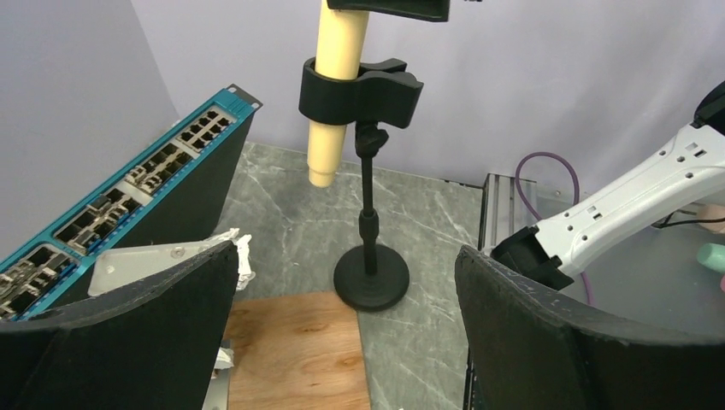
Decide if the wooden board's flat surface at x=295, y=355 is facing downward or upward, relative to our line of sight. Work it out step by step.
Normal (right, down, forward): [0.03, -0.68, -0.73]
Result: Upward

